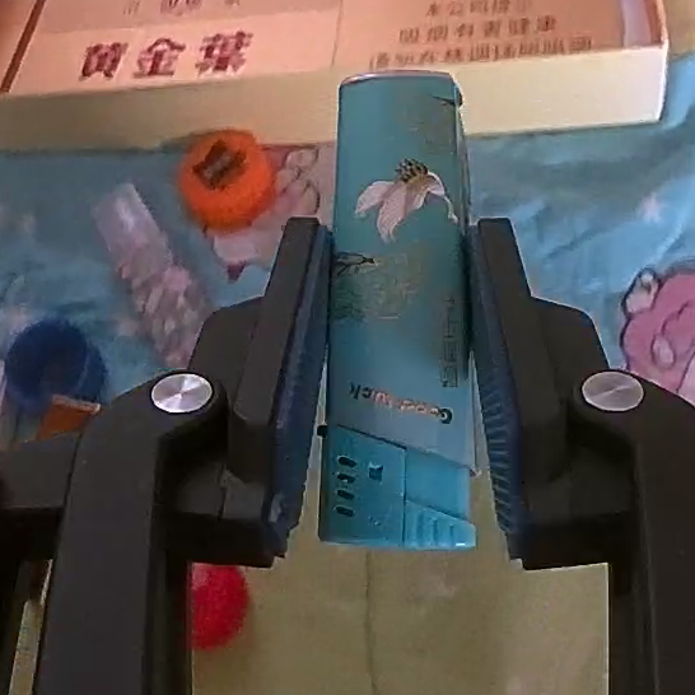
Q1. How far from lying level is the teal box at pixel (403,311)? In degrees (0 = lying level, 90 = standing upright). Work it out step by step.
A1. Ends: upper (405,72); lower (400,548)
Axis, lower to upper (right, down, forward): [0.05, -0.93, 0.35]
Up: [-0.23, -0.40, -0.89]
Result: 3°

